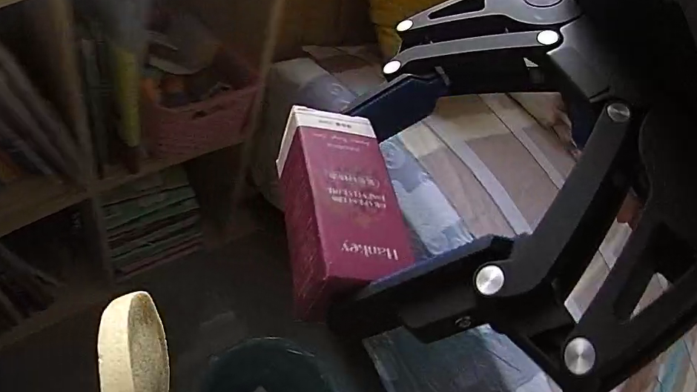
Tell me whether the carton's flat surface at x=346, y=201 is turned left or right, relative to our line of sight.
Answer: right
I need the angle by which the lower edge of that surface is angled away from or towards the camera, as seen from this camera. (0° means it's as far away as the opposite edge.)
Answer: 41 deg towards
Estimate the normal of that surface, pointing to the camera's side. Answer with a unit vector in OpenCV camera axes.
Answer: x=0.35, y=-0.63, z=-0.69
